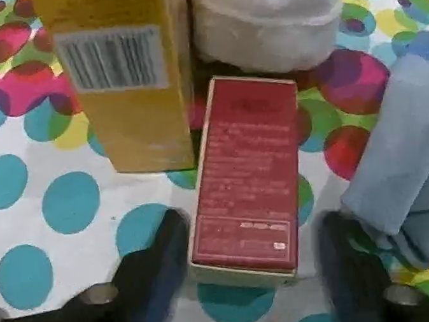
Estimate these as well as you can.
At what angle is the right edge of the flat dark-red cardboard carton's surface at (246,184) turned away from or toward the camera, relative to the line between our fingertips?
away from the camera by 1°
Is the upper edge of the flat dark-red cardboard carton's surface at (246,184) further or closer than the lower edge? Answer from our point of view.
further
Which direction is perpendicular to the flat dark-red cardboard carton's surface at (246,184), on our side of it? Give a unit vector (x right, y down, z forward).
(-0.06, -0.45, -0.89)
